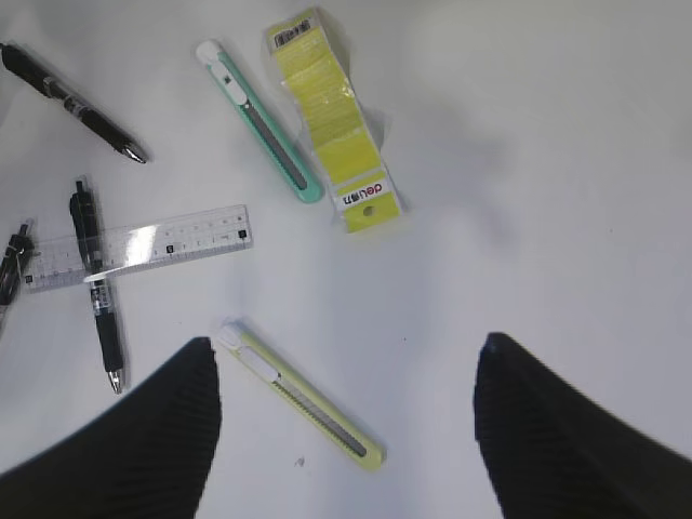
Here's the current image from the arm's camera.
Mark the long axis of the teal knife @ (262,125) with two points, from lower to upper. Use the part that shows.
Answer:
(316,201) and (203,42)
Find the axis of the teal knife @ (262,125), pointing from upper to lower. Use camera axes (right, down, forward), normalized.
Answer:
(0.58, 0.81, -0.05)
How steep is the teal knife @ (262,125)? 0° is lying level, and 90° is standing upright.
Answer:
4°
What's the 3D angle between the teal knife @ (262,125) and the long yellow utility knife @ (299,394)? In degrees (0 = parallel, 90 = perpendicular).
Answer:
15°
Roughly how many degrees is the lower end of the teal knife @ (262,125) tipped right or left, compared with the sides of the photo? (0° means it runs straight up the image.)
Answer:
right by 36°
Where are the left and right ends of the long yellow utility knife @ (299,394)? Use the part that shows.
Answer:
(222,326) and (380,465)
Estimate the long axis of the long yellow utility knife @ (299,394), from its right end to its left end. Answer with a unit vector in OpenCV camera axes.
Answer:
(-0.77, -0.63, 0.10)
